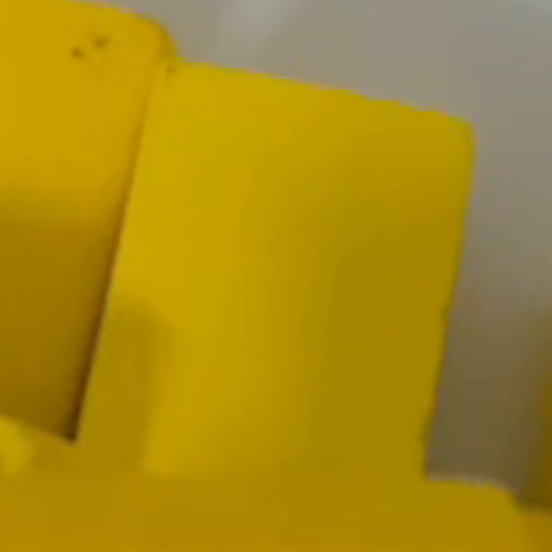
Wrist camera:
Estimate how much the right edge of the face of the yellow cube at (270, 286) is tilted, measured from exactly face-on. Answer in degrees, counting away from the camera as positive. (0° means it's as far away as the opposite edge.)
-4

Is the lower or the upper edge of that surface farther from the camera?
Upper.

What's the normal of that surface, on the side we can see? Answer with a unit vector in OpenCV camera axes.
(-0.07, -0.20, -0.98)

